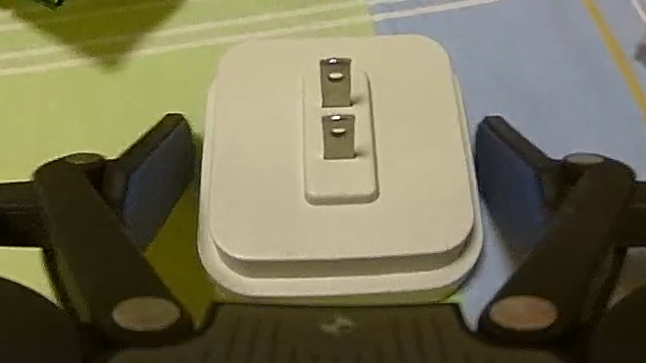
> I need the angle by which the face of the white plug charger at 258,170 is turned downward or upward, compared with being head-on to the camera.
24° up.
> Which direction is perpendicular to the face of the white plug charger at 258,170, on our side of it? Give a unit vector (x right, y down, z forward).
x=-0.02, y=-0.39, z=-0.92
